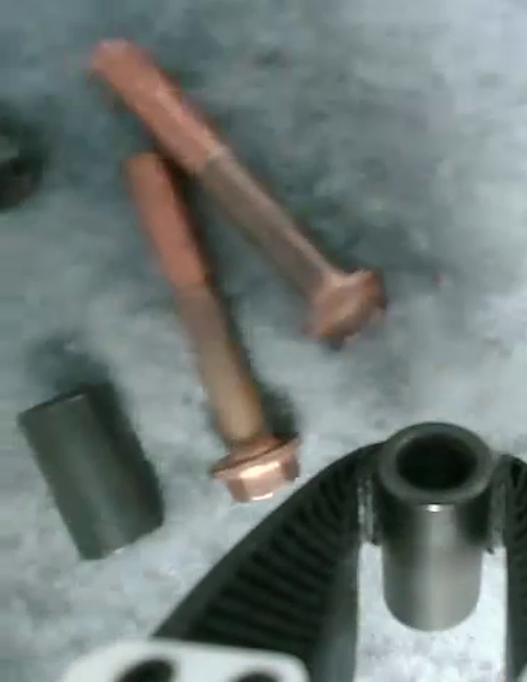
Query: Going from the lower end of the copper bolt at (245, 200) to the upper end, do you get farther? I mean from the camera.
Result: Yes
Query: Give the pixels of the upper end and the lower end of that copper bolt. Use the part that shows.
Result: (102, 41) and (363, 330)
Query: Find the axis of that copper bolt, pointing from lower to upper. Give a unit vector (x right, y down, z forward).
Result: x=-0.66, y=-0.75, z=0.12
